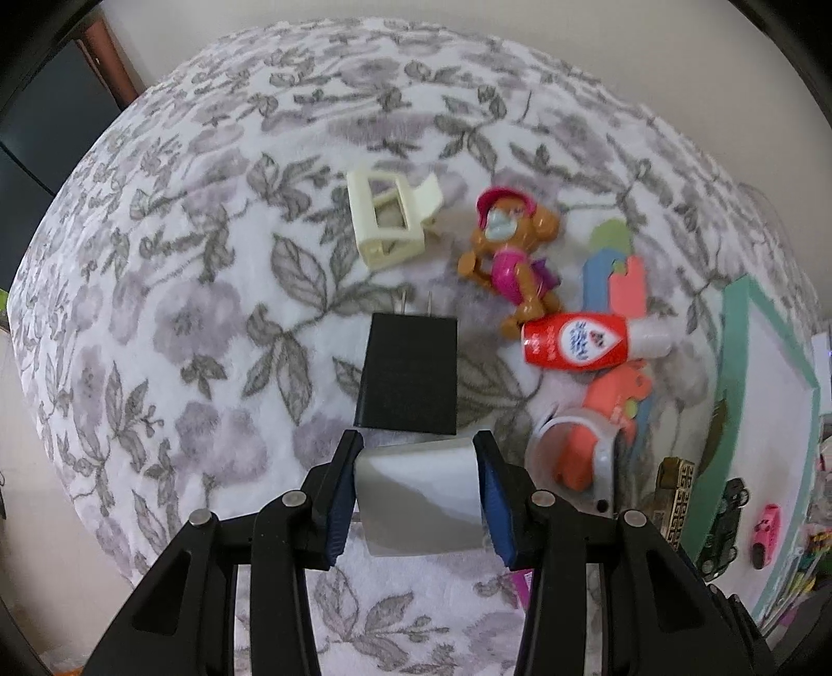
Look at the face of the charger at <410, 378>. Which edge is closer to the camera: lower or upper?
The lower edge
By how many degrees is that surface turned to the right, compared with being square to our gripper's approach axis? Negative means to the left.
-1
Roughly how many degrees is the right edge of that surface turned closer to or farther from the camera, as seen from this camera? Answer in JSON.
{"direction": "closer", "degrees": 1}
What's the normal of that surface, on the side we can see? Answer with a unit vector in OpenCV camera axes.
(0.00, -0.33, -0.94)
